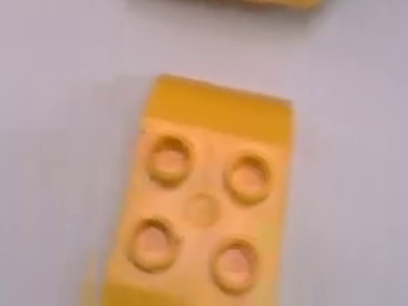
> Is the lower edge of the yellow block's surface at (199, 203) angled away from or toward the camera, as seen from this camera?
Toward.
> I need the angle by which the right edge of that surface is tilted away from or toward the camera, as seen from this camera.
4 degrees away.
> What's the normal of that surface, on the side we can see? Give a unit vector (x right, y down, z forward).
x=0.07, y=-0.24, z=-0.97
